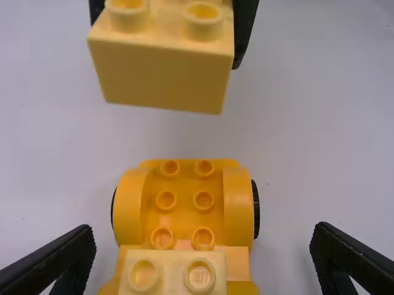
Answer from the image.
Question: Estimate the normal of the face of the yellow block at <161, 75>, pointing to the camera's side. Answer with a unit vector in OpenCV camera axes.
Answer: [-0.05, 0.77, -0.63]

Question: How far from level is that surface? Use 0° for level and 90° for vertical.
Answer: 87°

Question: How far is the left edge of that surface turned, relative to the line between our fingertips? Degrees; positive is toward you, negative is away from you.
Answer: -2

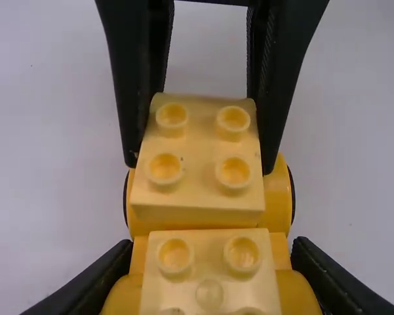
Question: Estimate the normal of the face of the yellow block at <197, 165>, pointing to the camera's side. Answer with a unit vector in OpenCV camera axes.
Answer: [0.02, -0.51, -0.86]

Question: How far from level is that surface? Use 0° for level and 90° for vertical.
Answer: 7°

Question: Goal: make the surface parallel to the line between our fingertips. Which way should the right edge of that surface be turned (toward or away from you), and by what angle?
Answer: turn it 5° toward me

